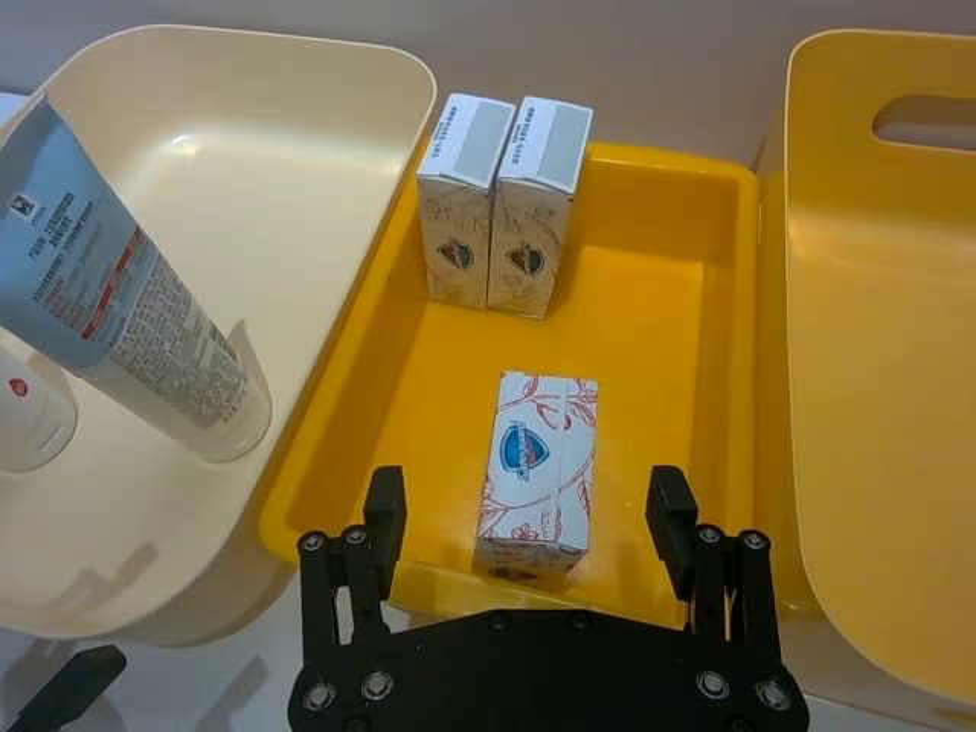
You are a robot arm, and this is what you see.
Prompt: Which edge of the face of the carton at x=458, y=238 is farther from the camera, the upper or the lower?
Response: the lower edge

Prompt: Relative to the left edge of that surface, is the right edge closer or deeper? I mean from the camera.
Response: closer

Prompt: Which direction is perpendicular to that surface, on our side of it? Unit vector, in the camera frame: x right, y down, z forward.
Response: x=-0.23, y=0.84, z=-0.49

